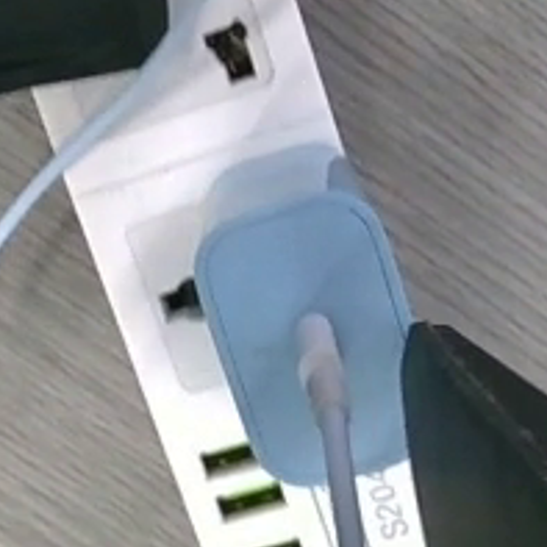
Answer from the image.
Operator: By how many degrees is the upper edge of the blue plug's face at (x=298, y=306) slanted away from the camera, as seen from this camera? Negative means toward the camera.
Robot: -18
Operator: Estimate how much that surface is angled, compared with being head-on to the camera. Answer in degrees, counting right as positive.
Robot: 0
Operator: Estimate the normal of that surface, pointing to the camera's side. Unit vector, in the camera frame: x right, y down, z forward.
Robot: x=-0.02, y=0.27, z=-0.96
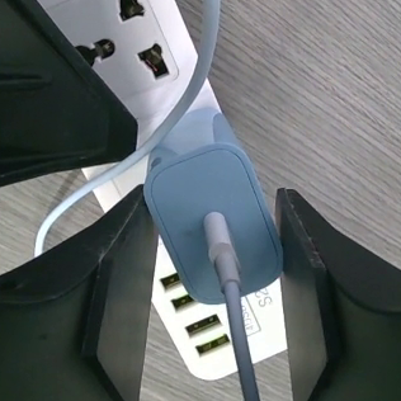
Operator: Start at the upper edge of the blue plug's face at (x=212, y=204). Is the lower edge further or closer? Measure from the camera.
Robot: further
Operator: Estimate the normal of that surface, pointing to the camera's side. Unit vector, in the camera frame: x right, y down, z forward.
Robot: x=0.04, y=0.31, z=-0.95
